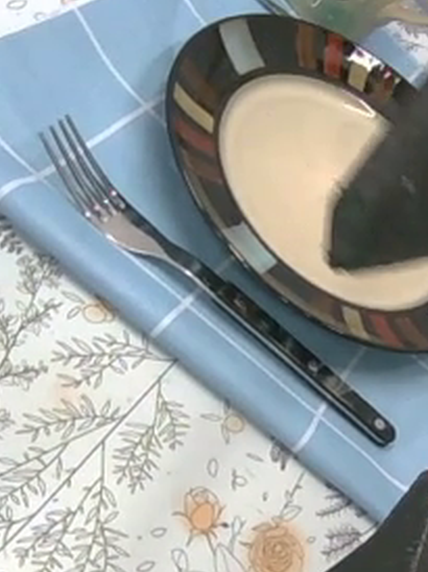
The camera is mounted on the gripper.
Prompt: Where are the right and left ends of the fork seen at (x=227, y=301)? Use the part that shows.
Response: (x=396, y=436) and (x=30, y=144)

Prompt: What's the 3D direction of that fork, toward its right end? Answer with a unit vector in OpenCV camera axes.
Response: (0.77, 0.64, -0.03)

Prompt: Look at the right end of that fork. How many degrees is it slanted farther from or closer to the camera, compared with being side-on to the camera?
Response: 0 degrees

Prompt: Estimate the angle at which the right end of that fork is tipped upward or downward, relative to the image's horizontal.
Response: Down by 39 degrees

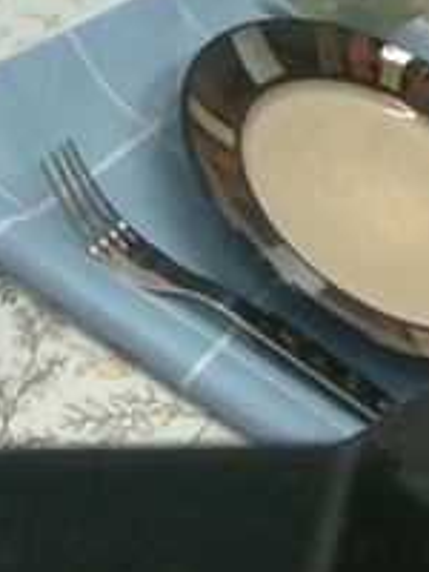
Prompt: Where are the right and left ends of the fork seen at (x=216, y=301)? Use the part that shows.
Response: (x=393, y=411) and (x=25, y=181)

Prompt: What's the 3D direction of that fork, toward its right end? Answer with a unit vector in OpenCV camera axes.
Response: (0.82, 0.56, -0.07)

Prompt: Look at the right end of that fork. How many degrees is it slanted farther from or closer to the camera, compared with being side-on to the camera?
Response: Closer by 4 degrees

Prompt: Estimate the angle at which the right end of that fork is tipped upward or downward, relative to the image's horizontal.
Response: Down by 32 degrees

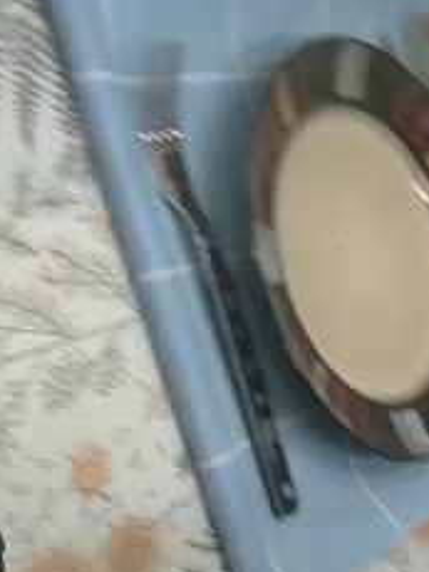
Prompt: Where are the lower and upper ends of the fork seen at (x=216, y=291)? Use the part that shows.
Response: (x=294, y=513) and (x=133, y=52)

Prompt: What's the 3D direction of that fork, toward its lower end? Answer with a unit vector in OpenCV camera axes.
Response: (0.33, 0.95, 0.00)

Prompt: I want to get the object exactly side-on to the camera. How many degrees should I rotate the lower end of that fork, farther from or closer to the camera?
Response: 0 degrees

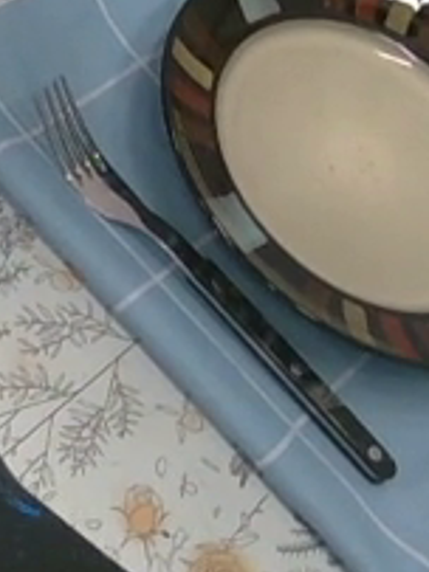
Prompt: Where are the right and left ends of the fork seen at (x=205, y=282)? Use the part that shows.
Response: (x=396, y=473) and (x=28, y=106)

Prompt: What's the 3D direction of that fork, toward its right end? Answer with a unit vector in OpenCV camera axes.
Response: (0.70, 0.72, -0.01)

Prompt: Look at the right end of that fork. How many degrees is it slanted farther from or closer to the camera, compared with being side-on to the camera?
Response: Closer by 1 degree

